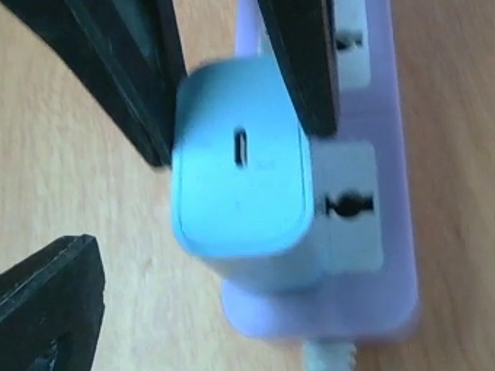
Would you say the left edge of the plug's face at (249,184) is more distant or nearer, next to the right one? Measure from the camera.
more distant
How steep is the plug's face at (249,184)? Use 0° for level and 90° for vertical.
3 deg
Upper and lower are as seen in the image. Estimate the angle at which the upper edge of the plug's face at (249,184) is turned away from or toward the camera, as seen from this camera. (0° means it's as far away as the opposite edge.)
17 deg away from the camera
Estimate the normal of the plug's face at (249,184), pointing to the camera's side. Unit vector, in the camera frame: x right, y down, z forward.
x=-0.22, y=-0.29, z=-0.93
